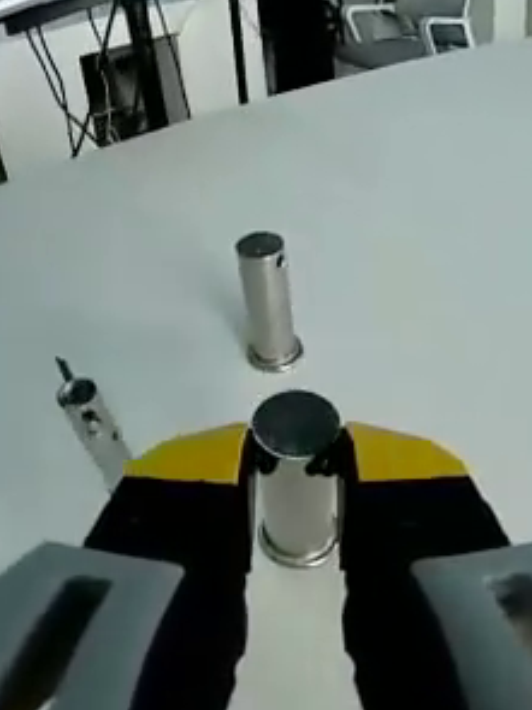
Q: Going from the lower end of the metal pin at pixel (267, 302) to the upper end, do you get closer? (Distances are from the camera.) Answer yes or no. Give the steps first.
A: Ends: upper (258, 232); lower (276, 371)
Axis, lower to upper (right, down, forward): (-0.10, -0.69, -0.71)
Result: Yes
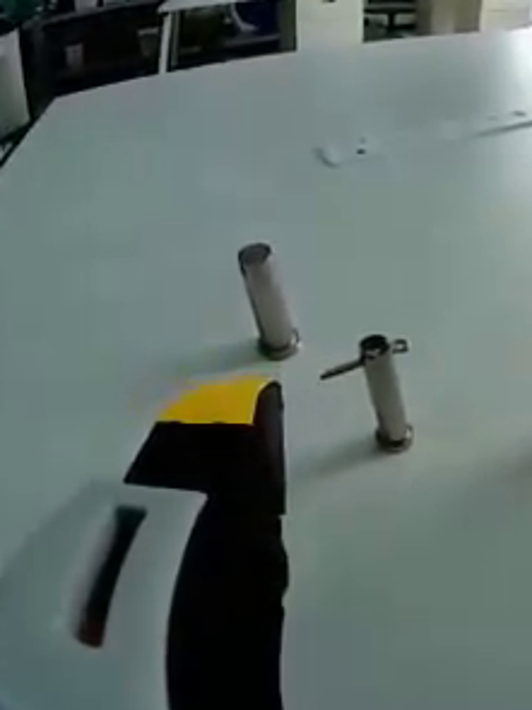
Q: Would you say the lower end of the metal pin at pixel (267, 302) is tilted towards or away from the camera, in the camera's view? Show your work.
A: Ends: lower (285, 358); upper (251, 244)
Axis, upper to lower (right, down, forward): (0.24, 0.70, 0.67)
Result: Away from the camera
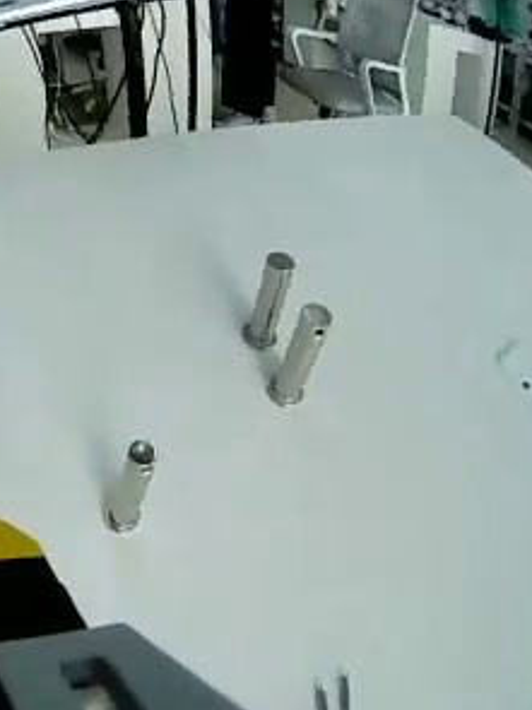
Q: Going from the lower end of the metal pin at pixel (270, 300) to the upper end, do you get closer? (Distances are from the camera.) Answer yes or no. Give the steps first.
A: Ends: upper (283, 253); lower (254, 347)
Axis, lower to upper (right, down, forward): (0.28, -0.70, -0.66)
Result: Yes
